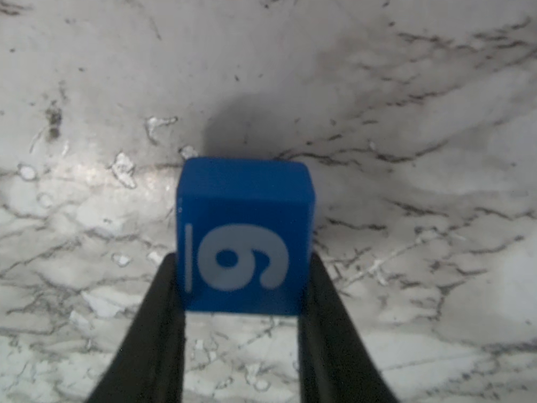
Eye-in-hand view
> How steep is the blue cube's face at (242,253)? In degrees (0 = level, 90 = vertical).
5 degrees
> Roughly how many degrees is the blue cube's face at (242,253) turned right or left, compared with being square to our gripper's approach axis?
1 degree left
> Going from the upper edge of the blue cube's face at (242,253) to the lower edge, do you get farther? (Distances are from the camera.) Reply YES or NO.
YES
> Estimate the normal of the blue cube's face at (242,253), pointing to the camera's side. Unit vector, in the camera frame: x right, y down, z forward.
x=0.06, y=0.53, z=-0.85
